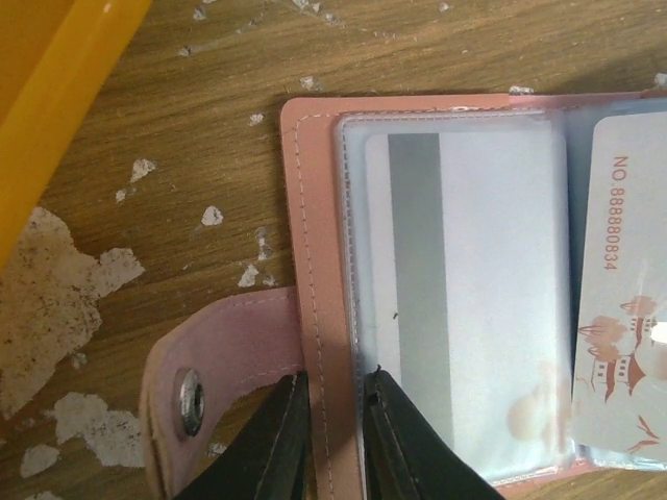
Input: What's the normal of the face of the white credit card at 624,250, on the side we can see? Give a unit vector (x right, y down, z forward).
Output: [-0.51, 0.17, -0.84]
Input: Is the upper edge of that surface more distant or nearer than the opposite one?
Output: nearer
